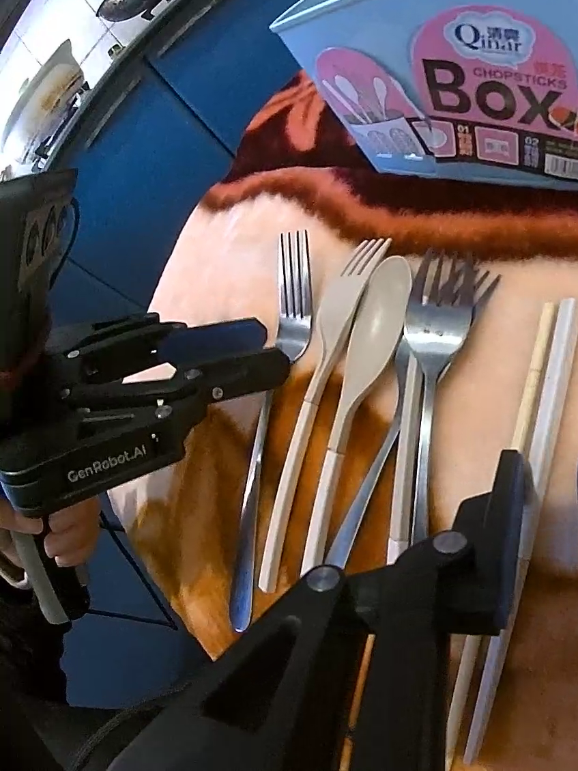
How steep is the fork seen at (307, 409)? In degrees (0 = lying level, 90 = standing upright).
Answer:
1 degree
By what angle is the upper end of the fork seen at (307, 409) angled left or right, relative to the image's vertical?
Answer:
right by 16 degrees
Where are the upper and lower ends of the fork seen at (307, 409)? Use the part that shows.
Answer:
(373, 231) and (270, 593)
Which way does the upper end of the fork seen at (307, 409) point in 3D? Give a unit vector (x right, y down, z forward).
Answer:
[0.32, -0.95, 0.02]
